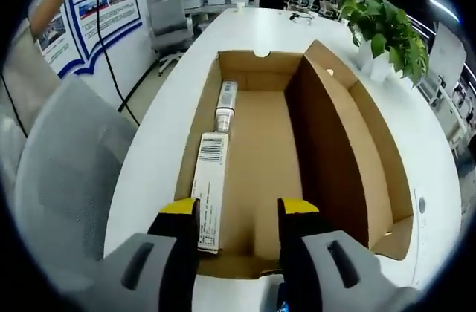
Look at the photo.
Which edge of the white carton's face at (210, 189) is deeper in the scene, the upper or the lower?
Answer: Upper
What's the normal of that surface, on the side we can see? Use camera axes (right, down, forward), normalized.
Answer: [0.01, -0.47, -0.88]
